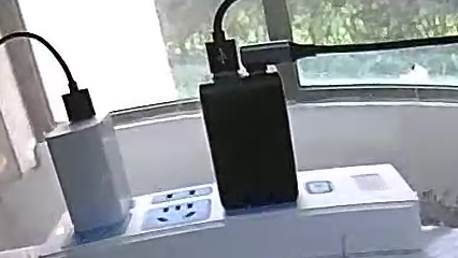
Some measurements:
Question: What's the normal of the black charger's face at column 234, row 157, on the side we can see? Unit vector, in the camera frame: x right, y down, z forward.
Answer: (-0.06, 0.21, -0.98)

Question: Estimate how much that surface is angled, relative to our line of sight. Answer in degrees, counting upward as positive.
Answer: -15

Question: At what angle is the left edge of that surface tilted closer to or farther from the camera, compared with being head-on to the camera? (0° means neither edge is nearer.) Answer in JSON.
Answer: {"direction": "farther", "degrees": 3}

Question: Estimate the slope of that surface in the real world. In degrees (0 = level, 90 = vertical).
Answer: 89°

